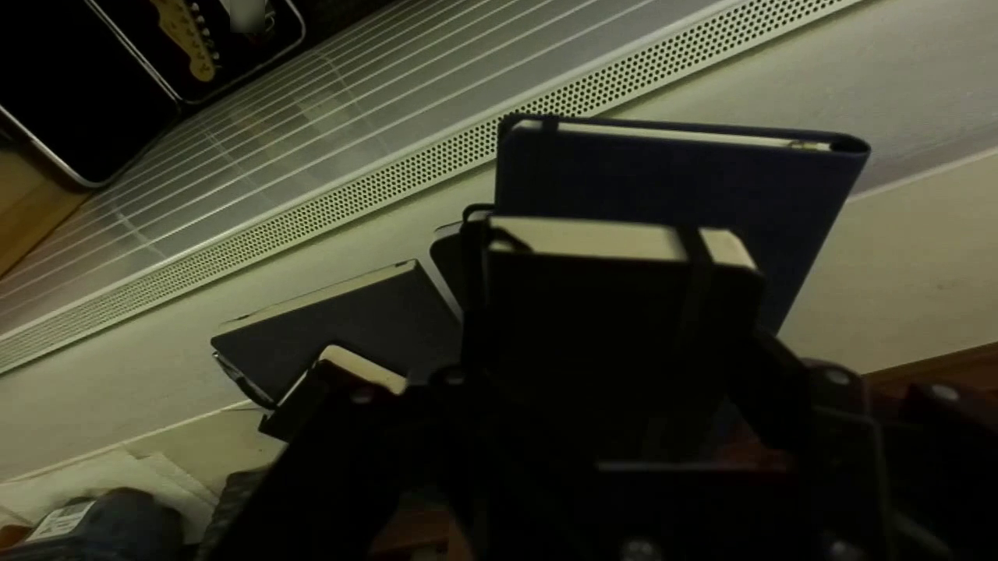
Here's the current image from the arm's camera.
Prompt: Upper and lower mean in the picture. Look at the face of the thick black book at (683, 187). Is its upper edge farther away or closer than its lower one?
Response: Closer

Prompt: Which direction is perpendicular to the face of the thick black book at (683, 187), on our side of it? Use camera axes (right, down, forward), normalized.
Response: [-0.04, 0.63, -0.78]

